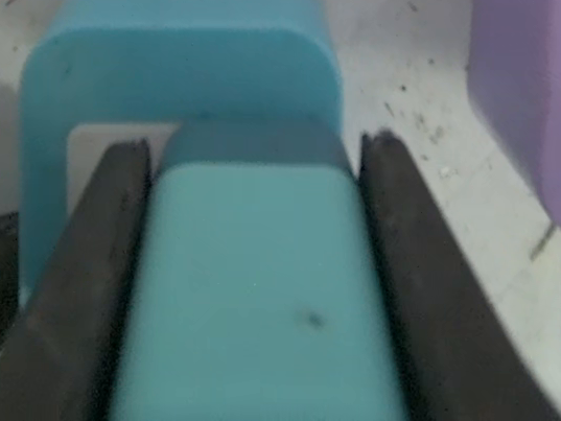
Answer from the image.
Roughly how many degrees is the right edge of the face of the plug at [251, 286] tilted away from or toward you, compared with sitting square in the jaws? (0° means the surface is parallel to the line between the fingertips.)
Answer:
0°
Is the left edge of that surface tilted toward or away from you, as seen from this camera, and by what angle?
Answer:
0°
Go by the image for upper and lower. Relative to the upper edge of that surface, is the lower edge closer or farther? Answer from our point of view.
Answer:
Closer
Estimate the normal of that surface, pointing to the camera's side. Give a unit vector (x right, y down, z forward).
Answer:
x=0.01, y=-0.81, z=-0.58
